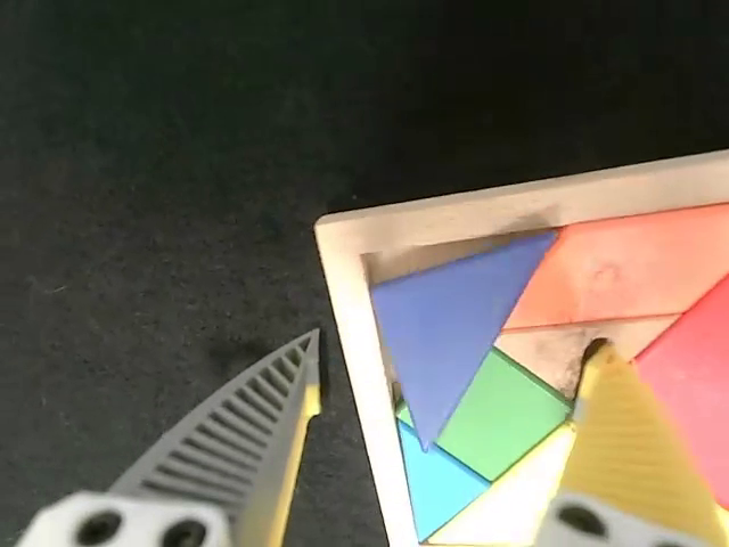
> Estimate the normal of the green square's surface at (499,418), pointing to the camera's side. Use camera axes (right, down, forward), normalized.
[-0.13, 0.40, -0.91]
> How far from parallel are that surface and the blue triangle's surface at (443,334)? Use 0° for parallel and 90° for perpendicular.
4°
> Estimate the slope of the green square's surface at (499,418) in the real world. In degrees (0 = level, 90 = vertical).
0°
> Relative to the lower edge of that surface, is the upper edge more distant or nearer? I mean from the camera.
nearer
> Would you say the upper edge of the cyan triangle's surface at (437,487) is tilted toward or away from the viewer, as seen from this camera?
toward the viewer
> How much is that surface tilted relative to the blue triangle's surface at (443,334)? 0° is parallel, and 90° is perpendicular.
5°
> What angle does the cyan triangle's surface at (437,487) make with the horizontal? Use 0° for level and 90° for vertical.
2°
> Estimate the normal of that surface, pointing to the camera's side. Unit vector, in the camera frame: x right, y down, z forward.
[-0.15, 0.42, -0.90]
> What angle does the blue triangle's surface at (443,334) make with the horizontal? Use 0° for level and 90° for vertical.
5°
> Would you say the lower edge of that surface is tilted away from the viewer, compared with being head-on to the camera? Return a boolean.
true
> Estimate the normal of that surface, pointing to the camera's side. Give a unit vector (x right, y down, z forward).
[-0.07, 0.44, -0.90]
